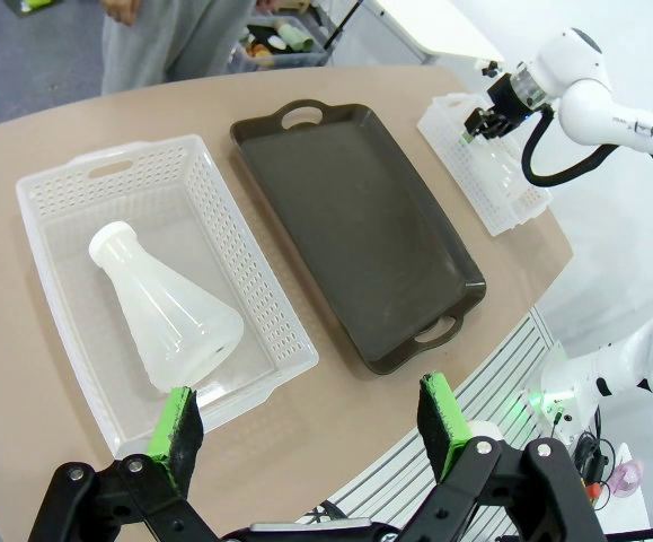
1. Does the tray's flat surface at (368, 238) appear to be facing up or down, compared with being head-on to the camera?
up
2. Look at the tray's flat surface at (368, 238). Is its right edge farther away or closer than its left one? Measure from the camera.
farther away
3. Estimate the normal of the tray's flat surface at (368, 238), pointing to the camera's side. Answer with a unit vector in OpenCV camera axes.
(0.44, -0.39, -0.81)
